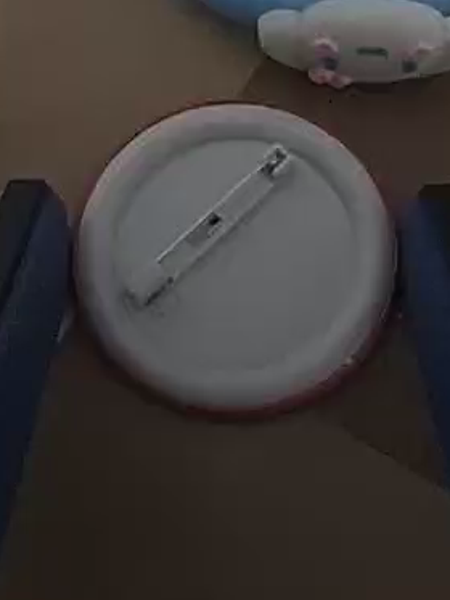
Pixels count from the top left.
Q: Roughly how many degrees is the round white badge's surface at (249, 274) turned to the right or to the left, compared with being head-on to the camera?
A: To the left by 2°
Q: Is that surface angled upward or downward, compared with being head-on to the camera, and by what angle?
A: Upward by 10°
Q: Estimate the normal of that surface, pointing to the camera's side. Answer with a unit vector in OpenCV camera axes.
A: [-0.05, -0.15, -0.99]
